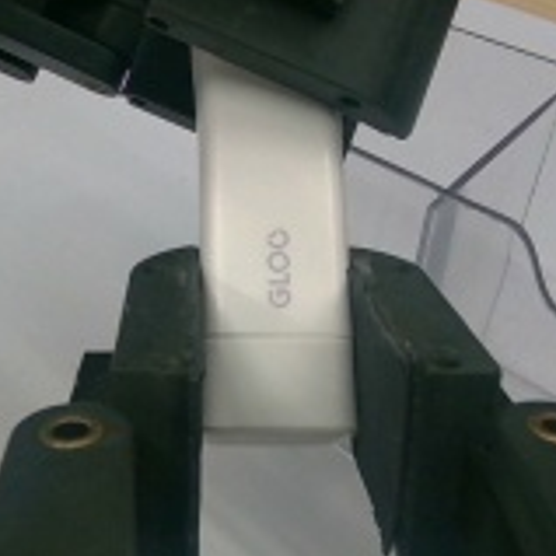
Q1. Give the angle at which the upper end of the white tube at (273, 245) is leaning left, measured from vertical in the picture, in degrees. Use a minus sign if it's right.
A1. 3

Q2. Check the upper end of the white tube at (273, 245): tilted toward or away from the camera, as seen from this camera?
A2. Away

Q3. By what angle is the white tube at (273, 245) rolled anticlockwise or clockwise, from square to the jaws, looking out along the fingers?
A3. 2 degrees anticlockwise

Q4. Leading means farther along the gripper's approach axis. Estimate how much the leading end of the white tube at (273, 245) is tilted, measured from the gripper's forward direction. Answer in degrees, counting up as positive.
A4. 59

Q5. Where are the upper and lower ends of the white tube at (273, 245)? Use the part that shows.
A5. (263, 47) and (282, 441)

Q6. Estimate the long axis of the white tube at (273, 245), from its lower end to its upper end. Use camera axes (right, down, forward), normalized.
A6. (-0.05, -0.98, 0.22)

